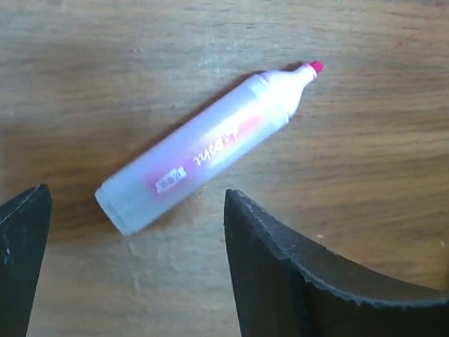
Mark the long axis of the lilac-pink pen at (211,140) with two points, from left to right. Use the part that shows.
(107,218) and (319,58)
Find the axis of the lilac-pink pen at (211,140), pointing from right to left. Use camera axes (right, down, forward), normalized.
x=-0.78, y=0.60, z=-0.17
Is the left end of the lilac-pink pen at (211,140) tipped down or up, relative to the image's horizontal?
Down.
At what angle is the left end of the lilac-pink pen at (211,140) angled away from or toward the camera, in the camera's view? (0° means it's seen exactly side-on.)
12 degrees toward the camera.
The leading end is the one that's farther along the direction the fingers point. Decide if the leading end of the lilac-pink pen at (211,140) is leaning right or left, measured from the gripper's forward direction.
Right.
